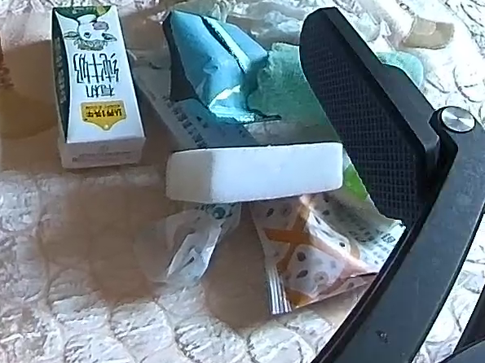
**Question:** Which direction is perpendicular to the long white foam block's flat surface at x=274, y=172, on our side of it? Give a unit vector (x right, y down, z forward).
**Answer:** [0.49, 0.06, -0.87]

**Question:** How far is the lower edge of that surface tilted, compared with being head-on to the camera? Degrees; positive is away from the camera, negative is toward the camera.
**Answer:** 2

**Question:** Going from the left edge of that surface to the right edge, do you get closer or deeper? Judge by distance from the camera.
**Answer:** Deeper.

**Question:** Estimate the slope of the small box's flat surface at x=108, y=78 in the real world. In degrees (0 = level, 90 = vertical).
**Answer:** 2°.

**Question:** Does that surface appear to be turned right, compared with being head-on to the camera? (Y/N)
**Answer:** Y

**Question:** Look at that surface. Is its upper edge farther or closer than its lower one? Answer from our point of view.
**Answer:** Farther.

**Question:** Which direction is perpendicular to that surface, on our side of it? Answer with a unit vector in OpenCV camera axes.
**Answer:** [0.30, -0.47, -0.83]

